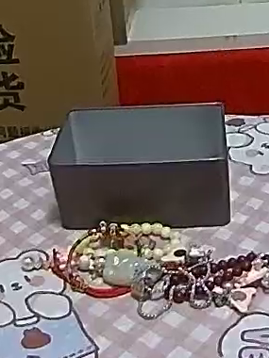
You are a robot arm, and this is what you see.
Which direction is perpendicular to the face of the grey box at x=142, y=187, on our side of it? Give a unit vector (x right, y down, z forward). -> x=-0.08, y=0.56, z=-0.82
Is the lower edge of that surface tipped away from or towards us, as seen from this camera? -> Away.
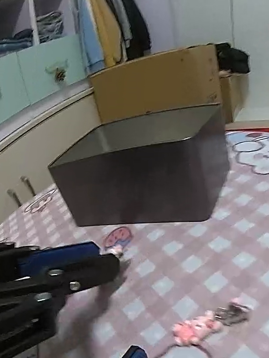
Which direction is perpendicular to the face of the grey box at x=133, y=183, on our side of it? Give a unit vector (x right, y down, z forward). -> x=-0.42, y=0.51, z=-0.75
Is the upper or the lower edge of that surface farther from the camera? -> Lower.
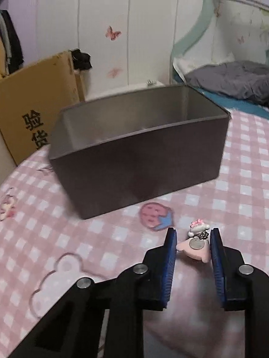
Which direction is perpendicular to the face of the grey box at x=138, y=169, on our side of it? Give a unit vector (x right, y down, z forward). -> x=0.23, y=0.65, z=-0.73
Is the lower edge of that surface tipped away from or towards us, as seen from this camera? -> Away.
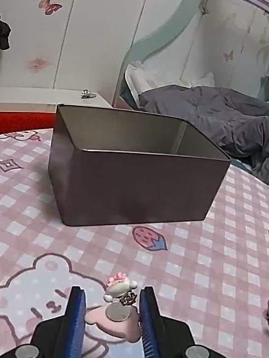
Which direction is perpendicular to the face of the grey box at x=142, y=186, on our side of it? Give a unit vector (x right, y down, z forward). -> x=0.36, y=0.55, z=-0.76
